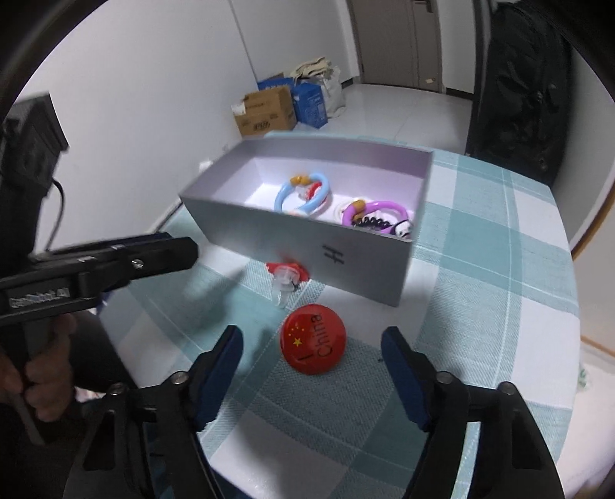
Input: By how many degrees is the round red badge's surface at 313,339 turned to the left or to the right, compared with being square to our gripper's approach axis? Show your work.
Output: Normal (right, down, forward): x=-0.32, y=-0.41, z=-0.85
Fingers: x=0.02, y=-0.19, z=0.98
Result: Left by 22 degrees.
